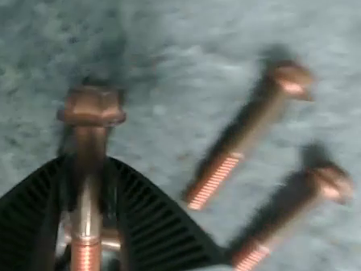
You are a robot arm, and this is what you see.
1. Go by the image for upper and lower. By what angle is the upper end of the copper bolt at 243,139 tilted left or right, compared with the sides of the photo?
39 degrees right
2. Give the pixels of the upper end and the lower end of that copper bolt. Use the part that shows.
302,67 and 188,207
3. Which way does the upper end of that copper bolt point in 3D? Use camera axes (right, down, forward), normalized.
(0.63, -0.78, 0.04)
